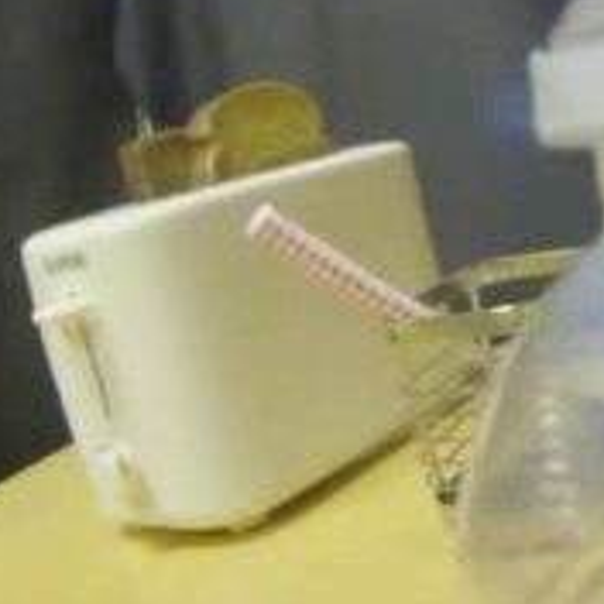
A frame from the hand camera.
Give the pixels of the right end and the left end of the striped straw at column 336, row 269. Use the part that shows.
column 422, row 322 and column 252, row 214
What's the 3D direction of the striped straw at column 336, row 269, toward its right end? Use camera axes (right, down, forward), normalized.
x=0.82, y=0.54, z=0.18
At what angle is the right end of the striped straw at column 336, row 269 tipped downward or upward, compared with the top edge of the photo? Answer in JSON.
{"direction": "down", "degrees": 33}
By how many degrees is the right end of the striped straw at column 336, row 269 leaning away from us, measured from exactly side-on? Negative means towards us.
11
